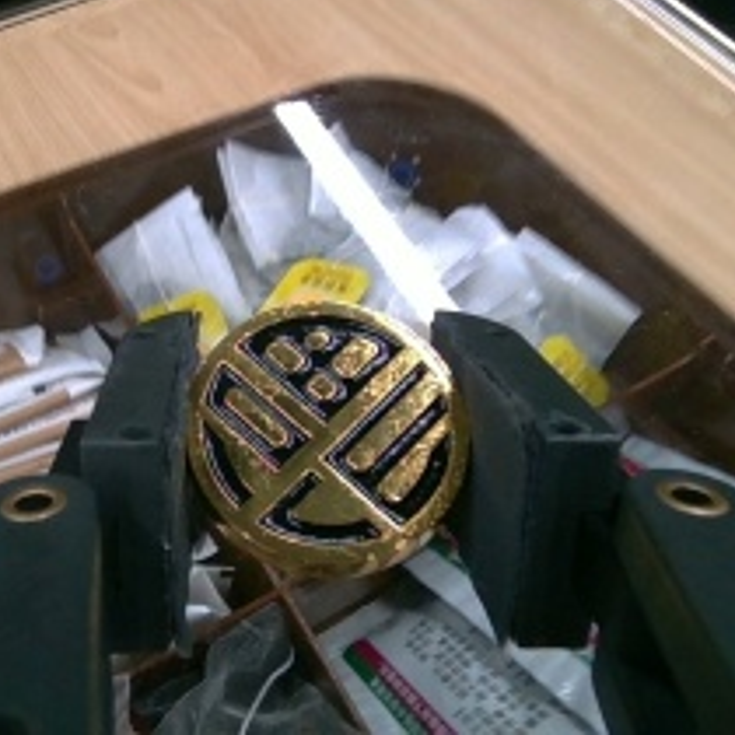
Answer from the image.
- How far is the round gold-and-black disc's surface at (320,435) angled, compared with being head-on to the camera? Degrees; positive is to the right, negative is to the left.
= 3
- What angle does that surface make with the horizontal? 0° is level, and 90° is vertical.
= 3°.
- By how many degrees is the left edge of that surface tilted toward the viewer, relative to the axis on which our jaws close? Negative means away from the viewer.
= -2
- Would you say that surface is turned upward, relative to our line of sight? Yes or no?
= Yes.
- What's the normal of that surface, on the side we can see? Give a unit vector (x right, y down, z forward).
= [0.10, -0.52, -0.85]
